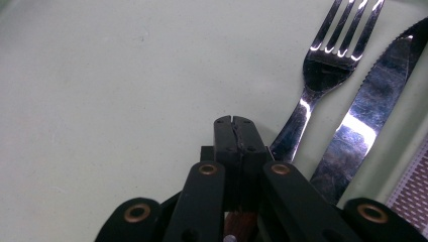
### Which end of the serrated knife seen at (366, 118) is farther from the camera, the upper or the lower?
upper

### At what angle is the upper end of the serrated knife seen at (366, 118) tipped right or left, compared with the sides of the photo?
right by 30°

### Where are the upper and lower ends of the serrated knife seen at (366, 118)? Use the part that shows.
(424, 18) and (321, 198)

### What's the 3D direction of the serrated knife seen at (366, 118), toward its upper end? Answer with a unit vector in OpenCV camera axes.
[0.56, -0.82, 0.14]

